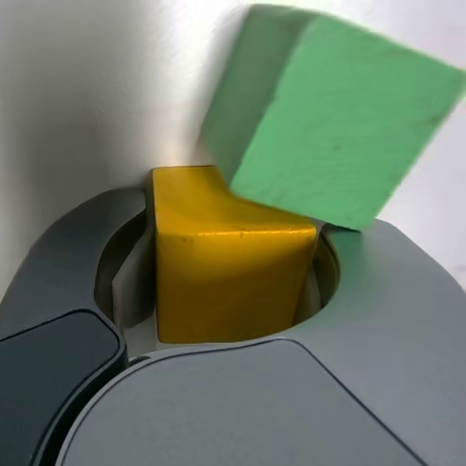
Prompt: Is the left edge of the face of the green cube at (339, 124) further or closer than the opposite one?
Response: Closer

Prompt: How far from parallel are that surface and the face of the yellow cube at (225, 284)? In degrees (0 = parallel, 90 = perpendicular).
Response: 6 degrees

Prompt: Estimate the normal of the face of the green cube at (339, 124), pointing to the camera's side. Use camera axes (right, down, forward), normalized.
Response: x=0.19, y=0.41, z=-0.89

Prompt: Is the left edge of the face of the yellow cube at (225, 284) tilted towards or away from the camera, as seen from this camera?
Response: Towards

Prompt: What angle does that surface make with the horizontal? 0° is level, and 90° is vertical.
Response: 5 degrees

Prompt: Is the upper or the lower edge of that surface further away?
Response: Lower

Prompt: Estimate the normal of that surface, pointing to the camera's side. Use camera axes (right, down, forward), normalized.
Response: x=0.16, y=0.51, z=-0.85

